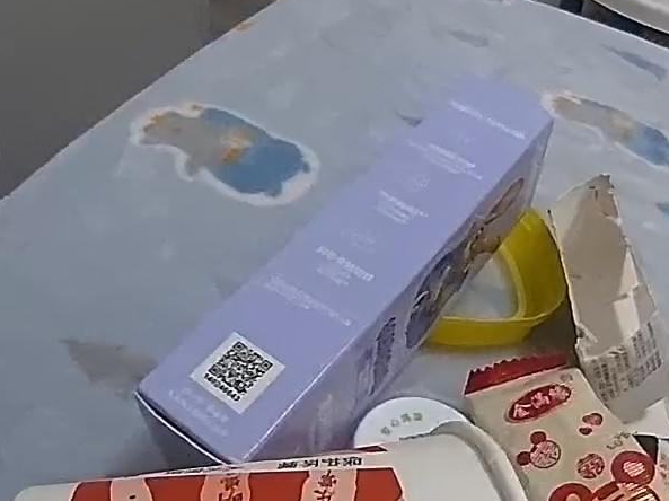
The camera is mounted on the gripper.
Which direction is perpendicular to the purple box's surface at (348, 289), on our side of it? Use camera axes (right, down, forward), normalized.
[0.03, -0.64, -0.77]
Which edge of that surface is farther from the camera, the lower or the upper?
Upper
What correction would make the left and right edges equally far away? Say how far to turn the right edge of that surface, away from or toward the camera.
Turn it toward the camera by 4 deg
